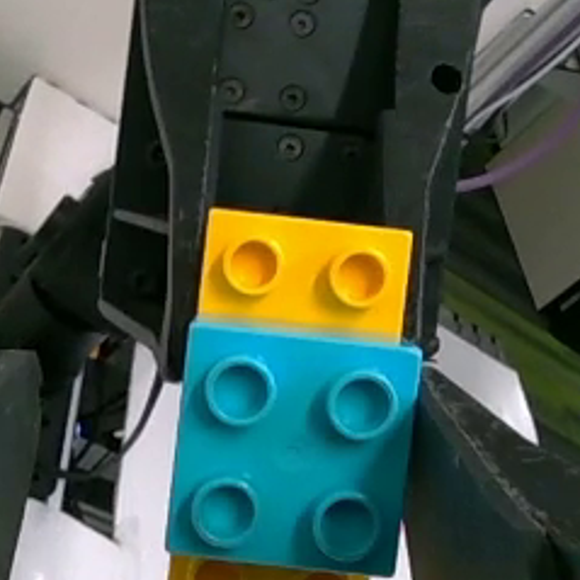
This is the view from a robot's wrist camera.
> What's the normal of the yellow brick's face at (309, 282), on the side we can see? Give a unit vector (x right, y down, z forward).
x=0.07, y=-0.17, z=-0.98
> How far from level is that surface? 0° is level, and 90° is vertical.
52°
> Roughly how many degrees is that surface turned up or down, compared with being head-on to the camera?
10° up
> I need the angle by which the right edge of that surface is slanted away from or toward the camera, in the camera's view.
5° away from the camera
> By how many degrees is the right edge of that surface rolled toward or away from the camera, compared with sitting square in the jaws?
2° away from the camera
